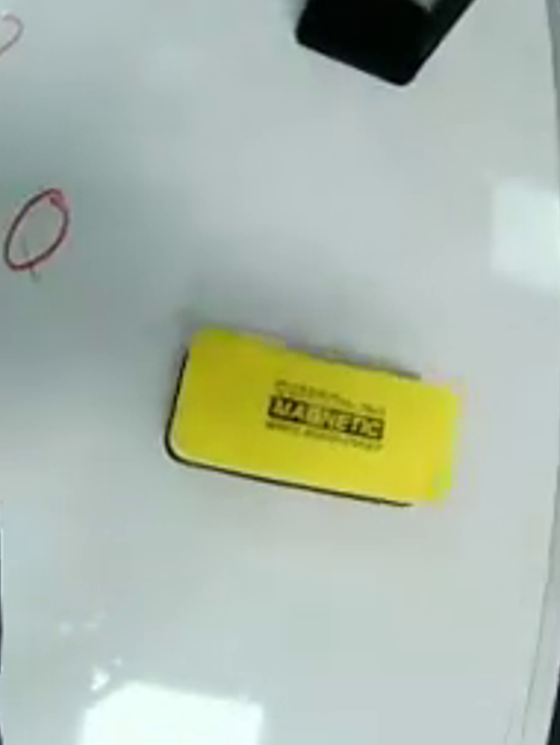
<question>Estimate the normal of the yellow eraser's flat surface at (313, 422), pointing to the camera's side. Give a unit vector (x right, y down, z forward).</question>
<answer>x=0.25, y=-0.18, z=-0.95</answer>
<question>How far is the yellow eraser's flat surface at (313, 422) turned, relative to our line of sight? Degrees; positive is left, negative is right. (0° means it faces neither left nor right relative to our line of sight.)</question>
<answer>-17</answer>
